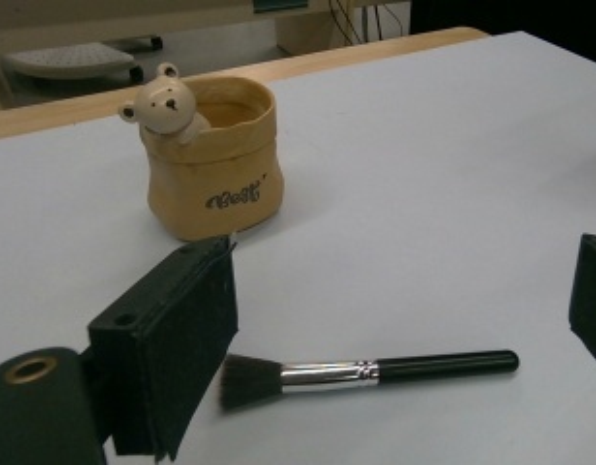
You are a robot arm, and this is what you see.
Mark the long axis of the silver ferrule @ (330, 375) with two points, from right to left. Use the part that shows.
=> (378, 372) and (281, 379)
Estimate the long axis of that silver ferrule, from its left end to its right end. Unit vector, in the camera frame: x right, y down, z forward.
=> [1.00, -0.03, -0.02]
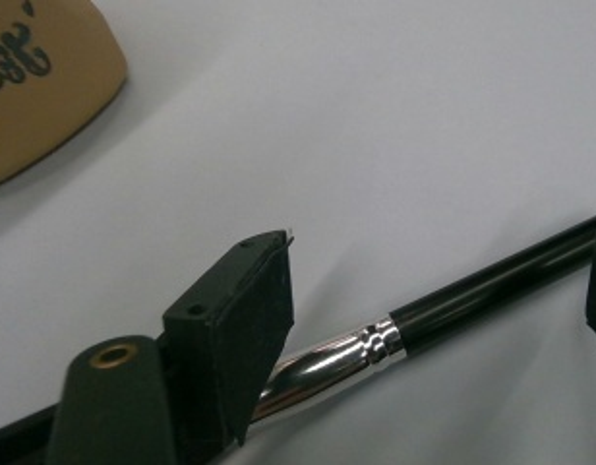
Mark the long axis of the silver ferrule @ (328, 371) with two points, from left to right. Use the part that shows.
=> (249, 413) and (399, 334)
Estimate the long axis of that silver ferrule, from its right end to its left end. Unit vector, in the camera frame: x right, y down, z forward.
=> [-0.90, 0.43, 0.03]
